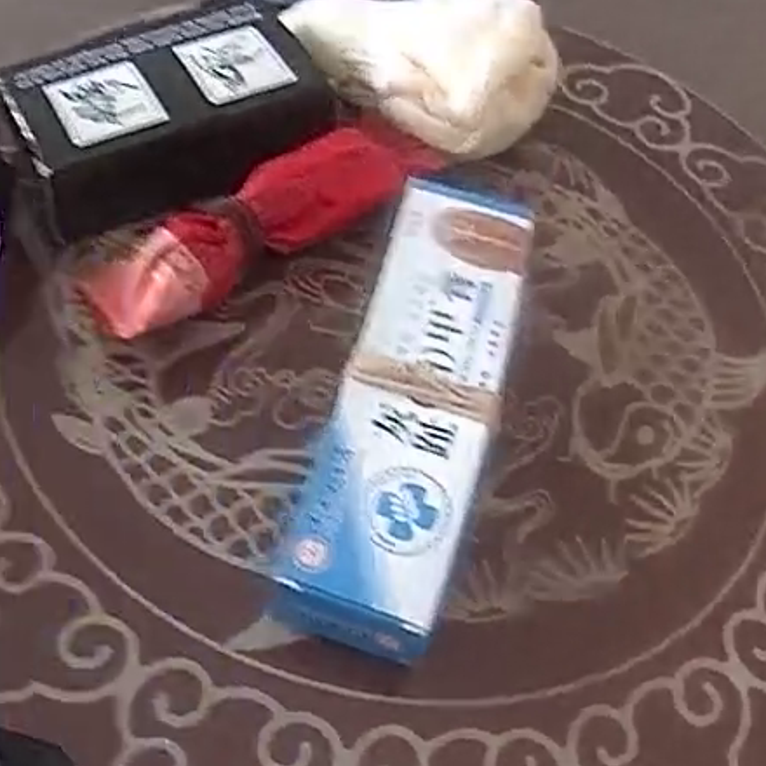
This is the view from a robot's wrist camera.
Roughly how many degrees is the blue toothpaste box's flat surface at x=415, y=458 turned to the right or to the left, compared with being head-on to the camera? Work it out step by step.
Normal (right, down, forward): x=0.13, y=-0.59, z=-0.80
Result: to the right by 12 degrees
